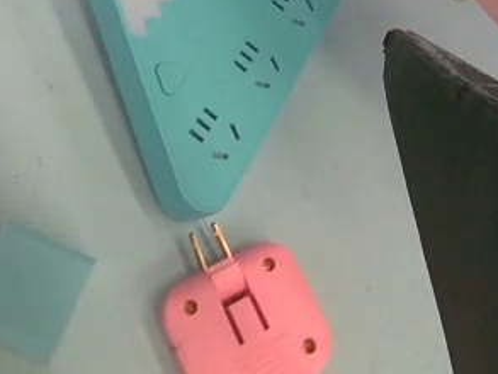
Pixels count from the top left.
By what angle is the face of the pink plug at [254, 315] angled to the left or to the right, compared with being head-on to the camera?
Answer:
Right by 16°
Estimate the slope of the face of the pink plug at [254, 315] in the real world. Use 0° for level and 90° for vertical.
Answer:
1°
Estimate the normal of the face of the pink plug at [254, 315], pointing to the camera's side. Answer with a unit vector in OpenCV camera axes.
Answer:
x=0.28, y=-0.25, z=-0.93
